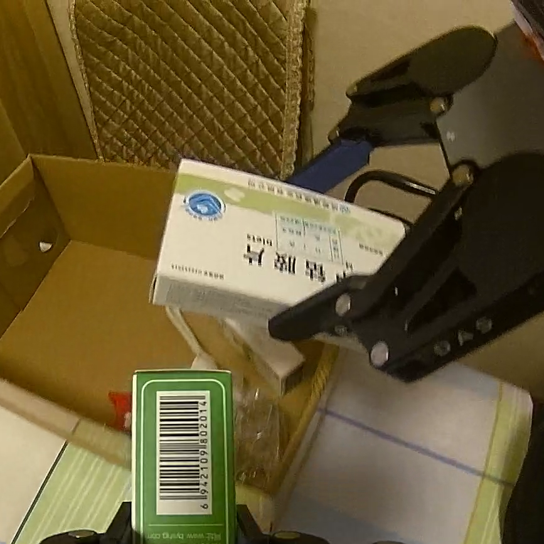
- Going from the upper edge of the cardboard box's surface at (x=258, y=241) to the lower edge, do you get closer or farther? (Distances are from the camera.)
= Closer
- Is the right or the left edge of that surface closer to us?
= Left
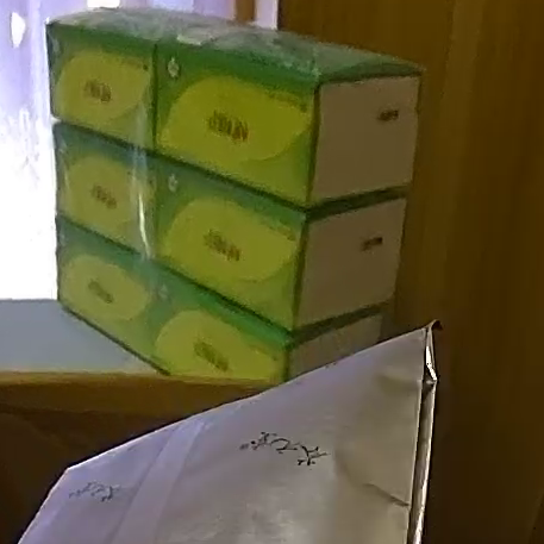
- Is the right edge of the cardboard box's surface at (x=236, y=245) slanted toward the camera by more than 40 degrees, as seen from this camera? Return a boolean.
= True
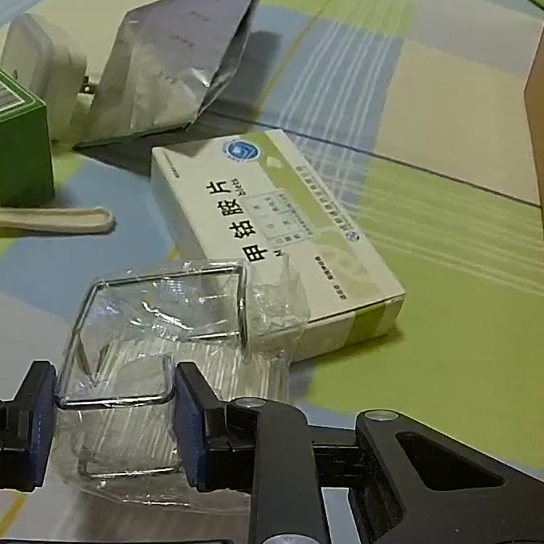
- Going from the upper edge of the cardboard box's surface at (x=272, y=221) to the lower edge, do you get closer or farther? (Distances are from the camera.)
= Closer
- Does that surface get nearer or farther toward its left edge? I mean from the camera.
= Nearer
